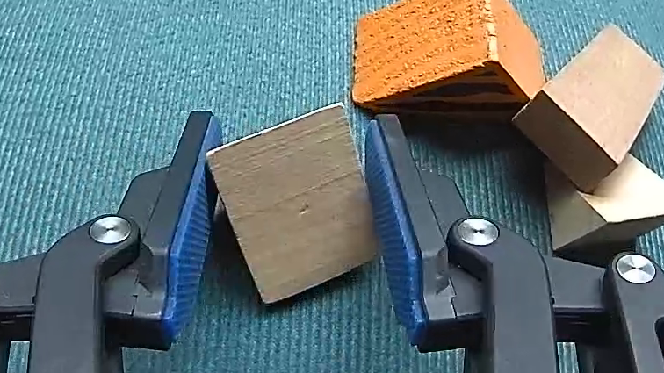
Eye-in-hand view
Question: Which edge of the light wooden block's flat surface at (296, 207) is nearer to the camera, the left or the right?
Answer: left

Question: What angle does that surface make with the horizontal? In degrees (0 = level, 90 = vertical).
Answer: 34 degrees

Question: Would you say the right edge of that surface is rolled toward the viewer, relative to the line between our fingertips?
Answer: no

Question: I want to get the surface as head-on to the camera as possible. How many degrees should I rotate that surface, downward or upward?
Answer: turn it up by 17 degrees

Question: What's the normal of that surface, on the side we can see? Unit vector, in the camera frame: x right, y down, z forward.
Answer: (0.30, 0.25, -0.92)

